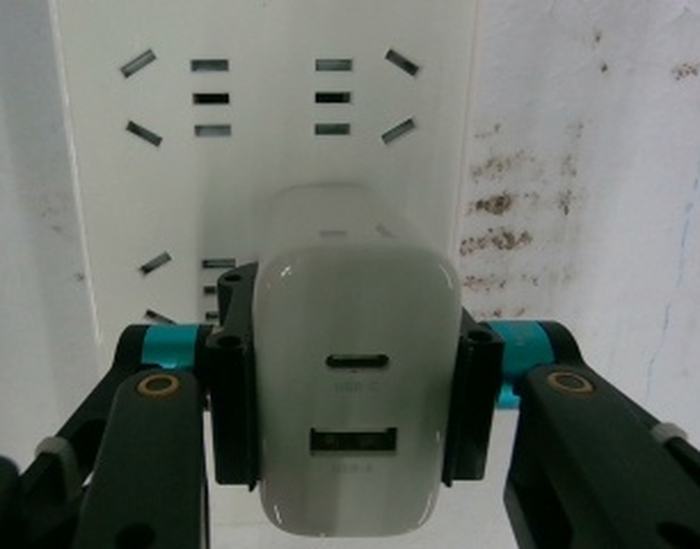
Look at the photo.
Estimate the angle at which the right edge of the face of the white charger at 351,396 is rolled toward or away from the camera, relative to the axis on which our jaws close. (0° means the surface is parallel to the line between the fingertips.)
2° away from the camera

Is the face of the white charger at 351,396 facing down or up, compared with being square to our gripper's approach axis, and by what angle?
2° down

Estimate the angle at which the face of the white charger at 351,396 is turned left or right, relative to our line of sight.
11° right

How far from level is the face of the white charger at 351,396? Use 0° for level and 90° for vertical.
1°

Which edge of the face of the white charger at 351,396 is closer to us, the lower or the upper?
The upper edge

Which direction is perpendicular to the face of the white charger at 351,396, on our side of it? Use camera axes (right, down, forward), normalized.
[0.17, 0.33, -0.93]

